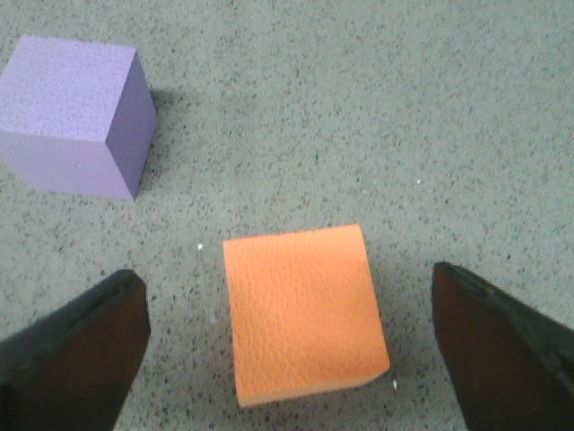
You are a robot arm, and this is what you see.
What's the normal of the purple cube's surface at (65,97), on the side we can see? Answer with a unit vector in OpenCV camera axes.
x=0.06, y=-0.42, z=-0.91
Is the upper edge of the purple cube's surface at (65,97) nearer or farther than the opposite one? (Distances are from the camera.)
farther
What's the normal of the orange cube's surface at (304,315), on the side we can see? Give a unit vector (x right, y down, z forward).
x=0.07, y=-0.41, z=-0.91
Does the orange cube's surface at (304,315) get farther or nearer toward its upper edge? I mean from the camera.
farther
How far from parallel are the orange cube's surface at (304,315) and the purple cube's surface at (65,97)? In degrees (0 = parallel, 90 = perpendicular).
1°
